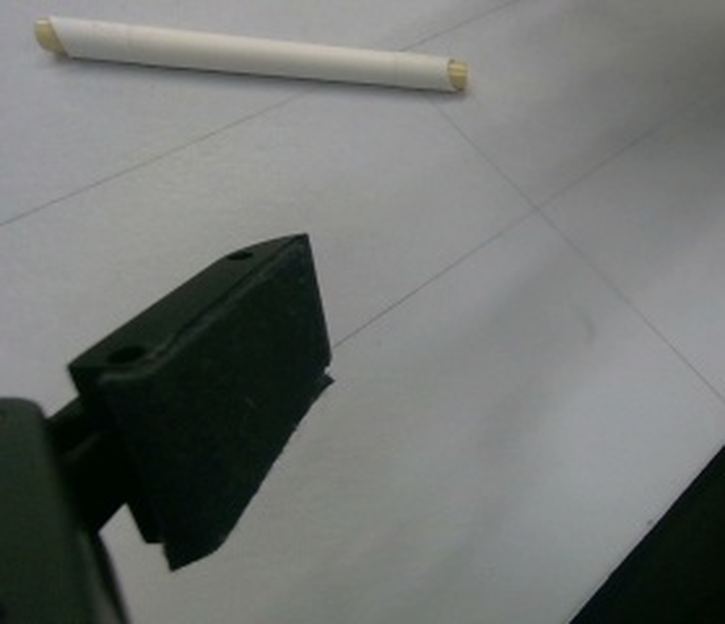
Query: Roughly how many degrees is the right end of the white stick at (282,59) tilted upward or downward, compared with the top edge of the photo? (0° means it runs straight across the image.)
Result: 5° down
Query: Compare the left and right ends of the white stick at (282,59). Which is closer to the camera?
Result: right
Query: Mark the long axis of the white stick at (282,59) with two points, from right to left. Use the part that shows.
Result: (466,76) and (36,35)
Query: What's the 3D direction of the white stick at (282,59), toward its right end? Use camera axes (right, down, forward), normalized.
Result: x=1.00, y=0.00, z=-0.08
